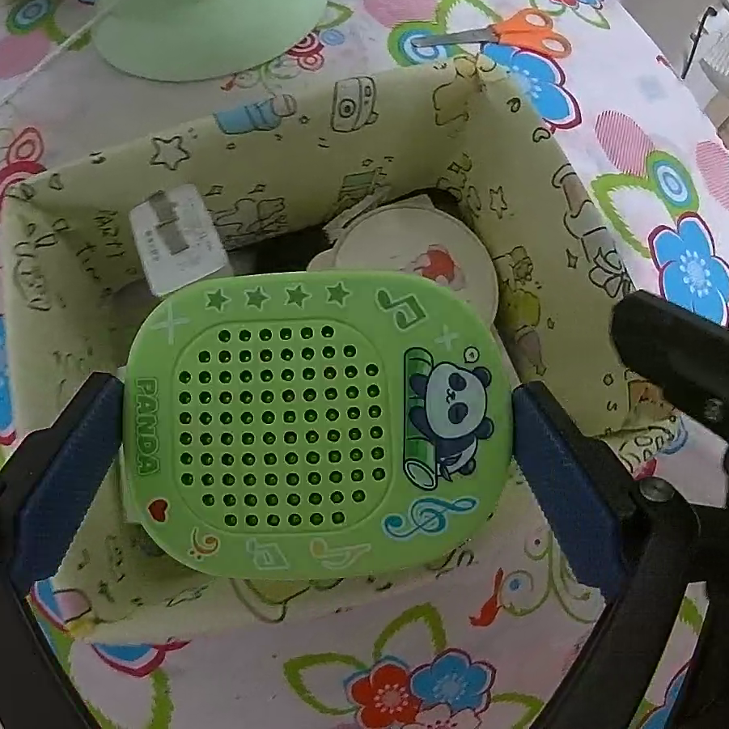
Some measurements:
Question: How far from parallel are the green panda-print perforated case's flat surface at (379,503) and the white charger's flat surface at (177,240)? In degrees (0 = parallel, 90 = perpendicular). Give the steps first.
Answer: Normal (right, down, forward): [0.09, -0.12, -0.99]
Other normal: [0.00, -0.28, -0.96]
Result: 10 degrees

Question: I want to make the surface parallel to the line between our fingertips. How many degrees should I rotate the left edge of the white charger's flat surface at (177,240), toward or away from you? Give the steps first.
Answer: Normal (right, down, forward): [0.00, -0.28, -0.96]
Line between the fingertips: [0.99, -0.01, 0.11]
Result: turn it 6 degrees toward me

